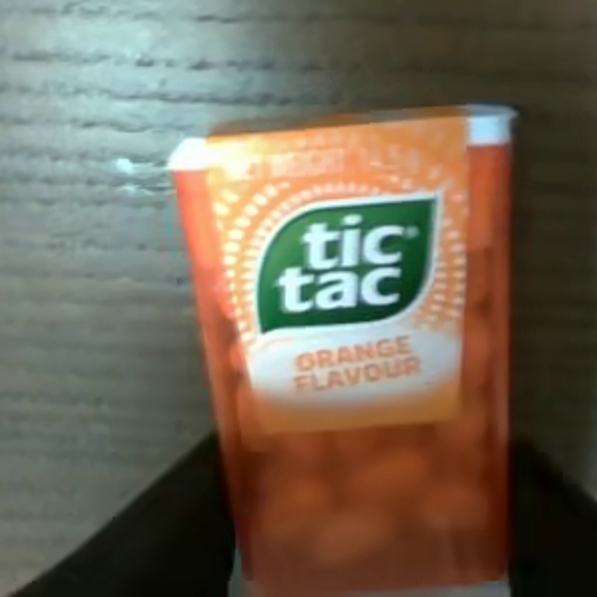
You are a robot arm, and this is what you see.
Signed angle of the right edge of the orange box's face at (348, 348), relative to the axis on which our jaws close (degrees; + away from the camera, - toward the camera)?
5
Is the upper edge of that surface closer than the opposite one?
yes
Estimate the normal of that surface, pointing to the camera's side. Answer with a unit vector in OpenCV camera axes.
[-0.07, 0.30, -0.95]
